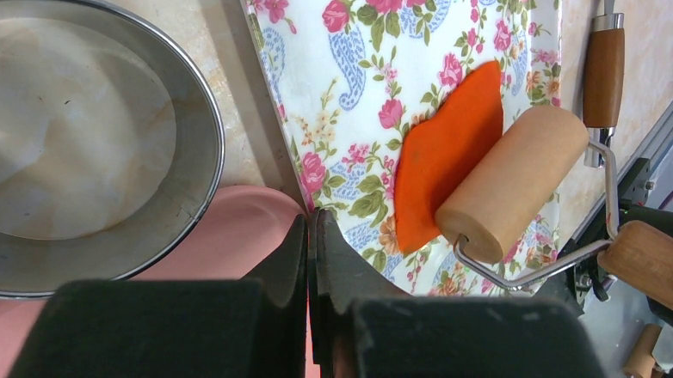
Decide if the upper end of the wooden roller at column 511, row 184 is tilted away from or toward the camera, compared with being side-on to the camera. Away from the camera
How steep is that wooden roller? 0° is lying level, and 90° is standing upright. 6 deg
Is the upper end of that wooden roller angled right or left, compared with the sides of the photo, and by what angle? Right by 39 deg
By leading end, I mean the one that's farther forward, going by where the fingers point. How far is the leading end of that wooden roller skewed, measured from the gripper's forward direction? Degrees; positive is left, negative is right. -46
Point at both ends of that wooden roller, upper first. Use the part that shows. column 569, row 111 and column 459, row 249
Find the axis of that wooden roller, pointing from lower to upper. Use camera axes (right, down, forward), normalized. x=0.67, y=-0.71, z=0.20
